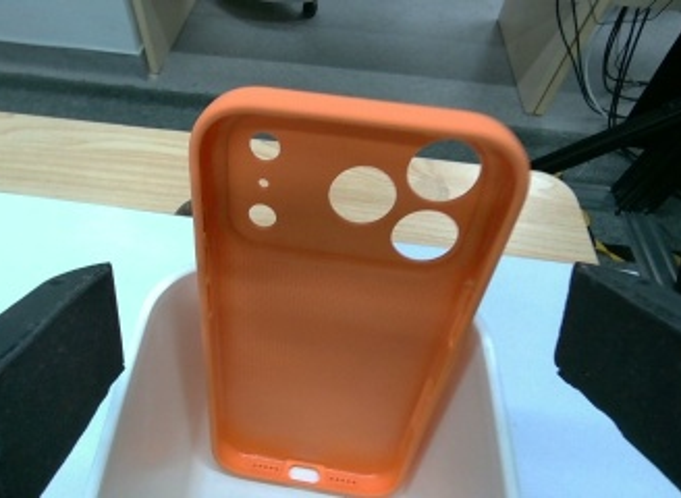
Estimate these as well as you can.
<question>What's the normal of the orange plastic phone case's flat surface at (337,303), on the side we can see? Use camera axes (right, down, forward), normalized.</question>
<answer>[-0.07, 0.57, -0.82]</answer>
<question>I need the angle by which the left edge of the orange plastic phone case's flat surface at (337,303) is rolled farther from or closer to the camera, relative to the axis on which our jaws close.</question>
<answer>Farther by 9 degrees.</answer>
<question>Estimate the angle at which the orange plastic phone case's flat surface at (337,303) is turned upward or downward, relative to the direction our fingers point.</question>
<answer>Down by 17 degrees.</answer>
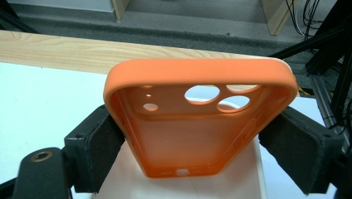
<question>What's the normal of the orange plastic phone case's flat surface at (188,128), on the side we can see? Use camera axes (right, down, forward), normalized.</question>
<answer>[0.03, 0.79, -0.61]</answer>
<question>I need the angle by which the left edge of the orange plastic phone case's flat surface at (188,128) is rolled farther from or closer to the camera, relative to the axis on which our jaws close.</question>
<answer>Closer by 2 degrees.</answer>
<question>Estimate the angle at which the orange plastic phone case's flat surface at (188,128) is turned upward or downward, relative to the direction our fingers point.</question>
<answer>Down by 35 degrees.</answer>
